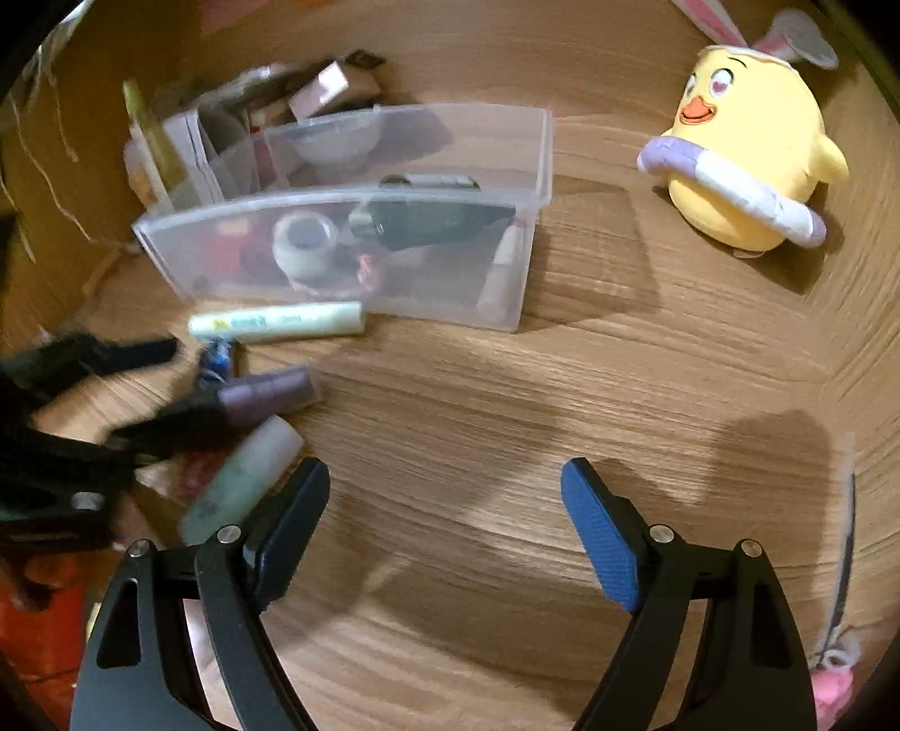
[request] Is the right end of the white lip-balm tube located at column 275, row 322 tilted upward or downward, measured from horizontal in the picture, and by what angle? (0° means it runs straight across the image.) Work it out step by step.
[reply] Ends: right column 364, row 319; left column 188, row 329
Result: 3 degrees up
